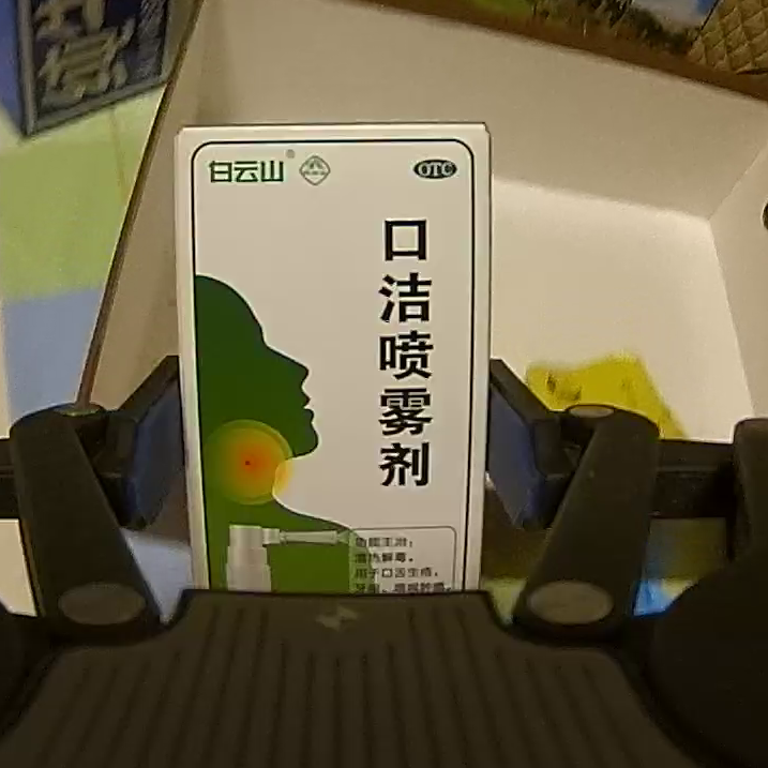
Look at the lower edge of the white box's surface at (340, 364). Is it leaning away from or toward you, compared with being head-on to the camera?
Away from me.
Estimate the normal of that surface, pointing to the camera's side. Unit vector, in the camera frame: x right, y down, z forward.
[0.05, 0.24, -0.97]
